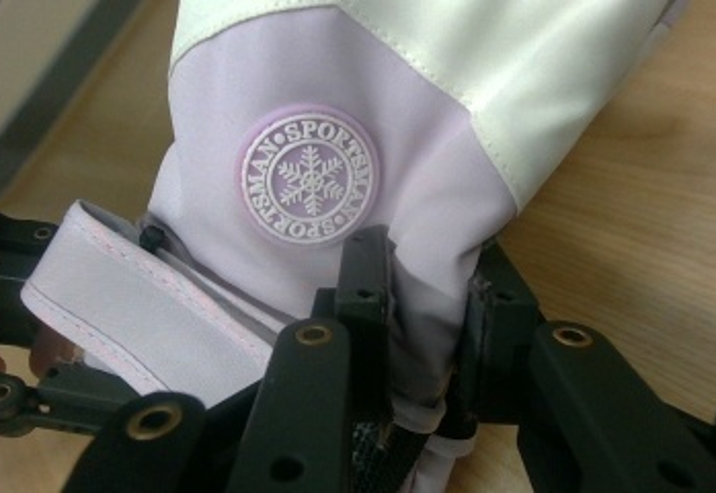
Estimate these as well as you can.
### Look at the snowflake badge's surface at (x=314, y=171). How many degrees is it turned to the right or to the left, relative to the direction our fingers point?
8 degrees left

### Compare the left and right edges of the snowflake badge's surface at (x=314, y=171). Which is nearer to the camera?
right

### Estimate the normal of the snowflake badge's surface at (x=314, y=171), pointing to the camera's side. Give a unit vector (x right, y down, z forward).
[-0.17, 0.26, -0.95]

